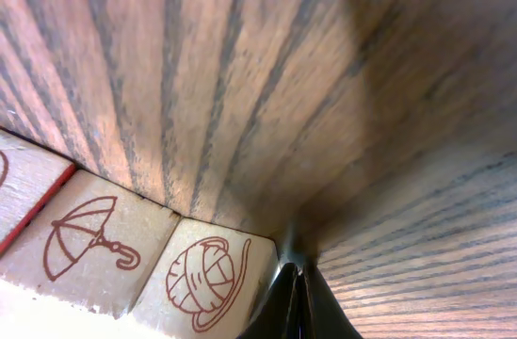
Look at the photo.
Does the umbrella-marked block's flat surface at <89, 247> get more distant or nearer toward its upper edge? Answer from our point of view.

more distant

